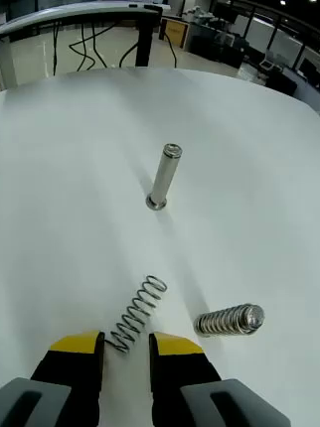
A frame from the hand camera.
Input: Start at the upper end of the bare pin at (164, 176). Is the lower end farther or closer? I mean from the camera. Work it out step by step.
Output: Ends: lower (152, 209); upper (175, 144)
Axis, upper to lower (right, down, forward): [-0.22, 0.52, 0.83]
Result: Farther
